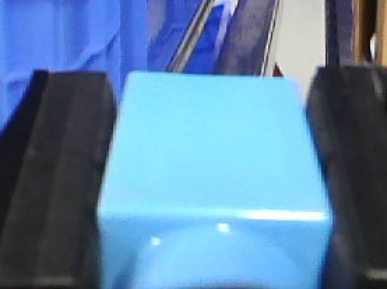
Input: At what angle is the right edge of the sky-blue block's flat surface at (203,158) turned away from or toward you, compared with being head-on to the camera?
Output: 6 degrees away
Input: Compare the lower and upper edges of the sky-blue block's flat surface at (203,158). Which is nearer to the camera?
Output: lower
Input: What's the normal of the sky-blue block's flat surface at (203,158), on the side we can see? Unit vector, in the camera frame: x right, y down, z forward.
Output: (0.06, -0.79, -0.60)
